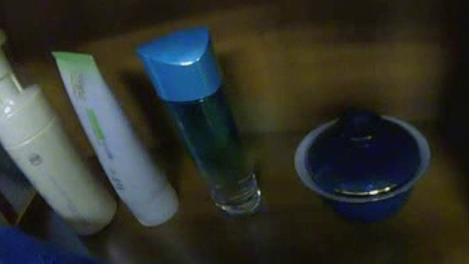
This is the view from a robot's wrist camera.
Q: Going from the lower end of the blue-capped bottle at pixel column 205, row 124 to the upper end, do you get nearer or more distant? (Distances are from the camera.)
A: Nearer
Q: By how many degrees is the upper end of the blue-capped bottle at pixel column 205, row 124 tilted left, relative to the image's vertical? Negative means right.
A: 24
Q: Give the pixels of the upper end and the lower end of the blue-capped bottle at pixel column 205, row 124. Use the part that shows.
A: column 168, row 33 and column 248, row 214
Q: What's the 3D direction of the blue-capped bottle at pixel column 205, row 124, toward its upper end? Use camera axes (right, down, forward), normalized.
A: x=-0.28, y=-0.78, z=-0.57
